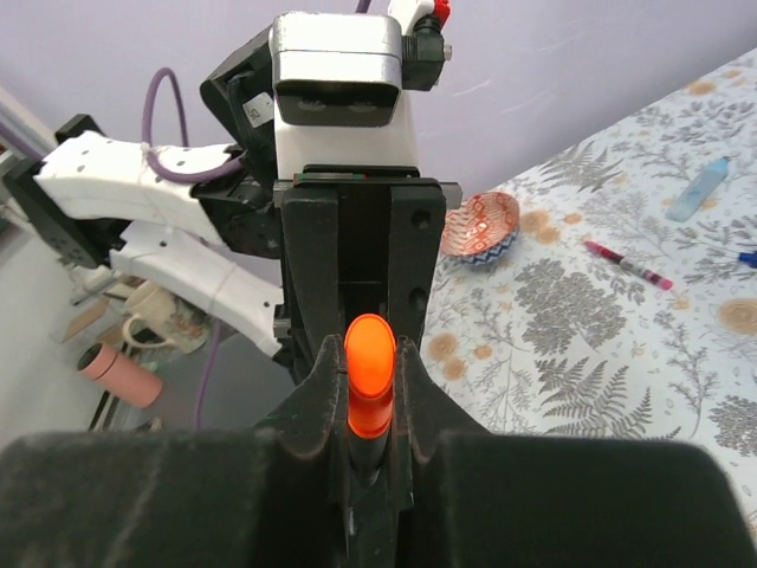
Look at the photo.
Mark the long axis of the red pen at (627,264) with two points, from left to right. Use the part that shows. (585,242) and (671,288)
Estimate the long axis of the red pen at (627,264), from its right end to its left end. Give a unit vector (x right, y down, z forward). (-0.37, -0.45, 0.81)
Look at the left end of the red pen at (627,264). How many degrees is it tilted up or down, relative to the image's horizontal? 28 deg up.
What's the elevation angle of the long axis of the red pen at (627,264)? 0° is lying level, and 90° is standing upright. 1 deg.
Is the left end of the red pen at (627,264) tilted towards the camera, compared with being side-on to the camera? Nope.
